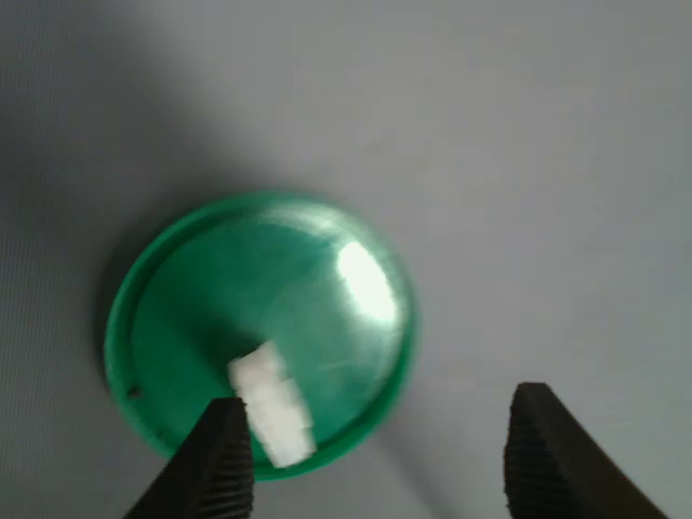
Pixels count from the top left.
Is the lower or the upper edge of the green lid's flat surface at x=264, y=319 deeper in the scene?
The lower edge
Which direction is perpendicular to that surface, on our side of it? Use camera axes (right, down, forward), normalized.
x=0.21, y=0.31, z=-0.93
